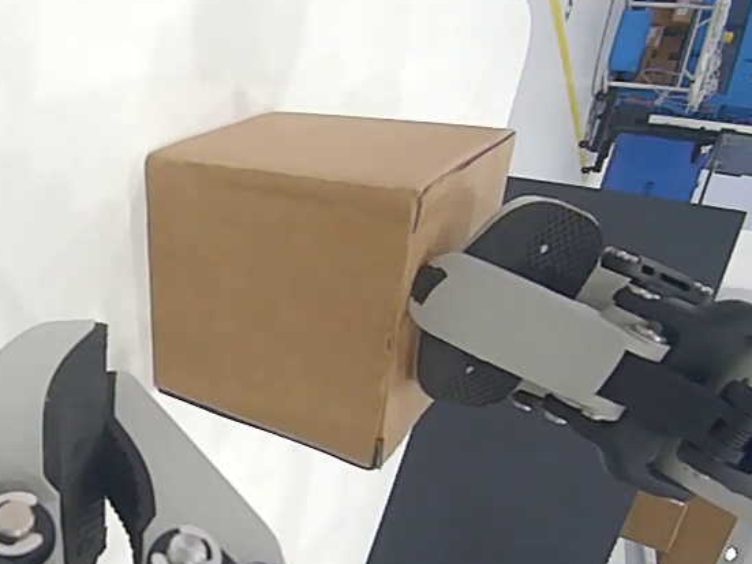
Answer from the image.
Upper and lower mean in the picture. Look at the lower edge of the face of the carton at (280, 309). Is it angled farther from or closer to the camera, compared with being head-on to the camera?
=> farther from the camera
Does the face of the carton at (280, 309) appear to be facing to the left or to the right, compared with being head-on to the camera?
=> to the left
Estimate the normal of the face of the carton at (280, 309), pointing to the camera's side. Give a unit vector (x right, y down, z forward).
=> [-0.33, 0.31, -0.89]
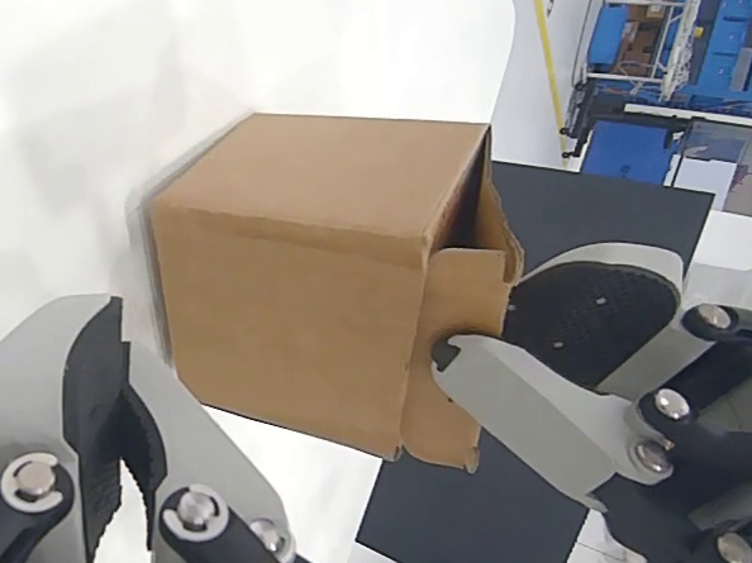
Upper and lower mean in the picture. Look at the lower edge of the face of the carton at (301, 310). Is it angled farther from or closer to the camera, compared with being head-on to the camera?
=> farther from the camera
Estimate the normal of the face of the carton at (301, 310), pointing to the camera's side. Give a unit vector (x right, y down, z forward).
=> [-0.22, 0.50, -0.84]
